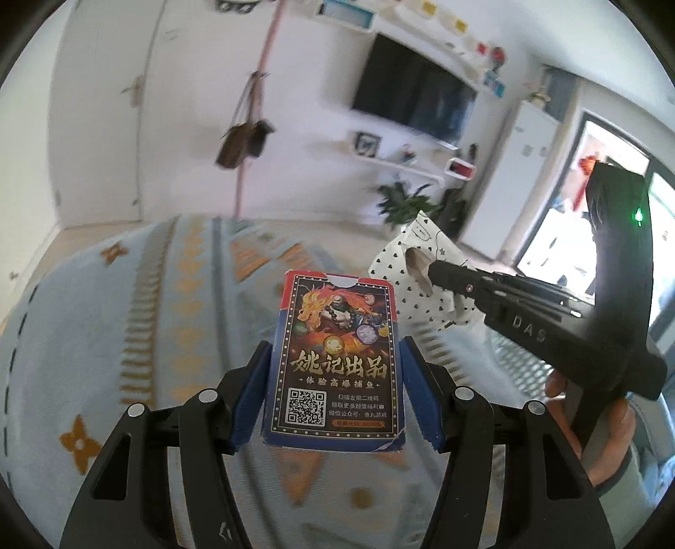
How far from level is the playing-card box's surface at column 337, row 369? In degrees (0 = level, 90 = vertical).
14 deg
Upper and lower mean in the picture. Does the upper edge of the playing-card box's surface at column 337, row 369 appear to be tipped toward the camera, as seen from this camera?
no
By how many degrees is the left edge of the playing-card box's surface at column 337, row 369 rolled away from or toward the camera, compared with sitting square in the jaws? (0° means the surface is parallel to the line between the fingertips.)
7 deg toward
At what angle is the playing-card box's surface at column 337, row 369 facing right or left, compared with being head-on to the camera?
8 deg right
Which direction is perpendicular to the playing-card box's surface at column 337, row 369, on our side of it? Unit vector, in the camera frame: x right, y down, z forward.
[0.14, -0.64, -0.76]
